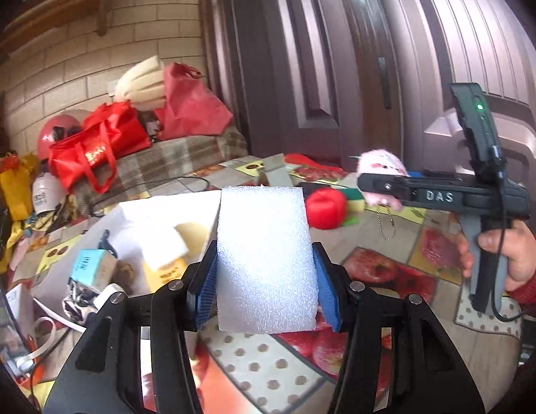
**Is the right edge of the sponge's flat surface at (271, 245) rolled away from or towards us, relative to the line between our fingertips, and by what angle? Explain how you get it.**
Normal (right, down, forward): x=0.07, y=-0.56, z=-0.83
Line between the fingertips: x=1.00, y=0.01, z=0.03
Result: 3° away from us.

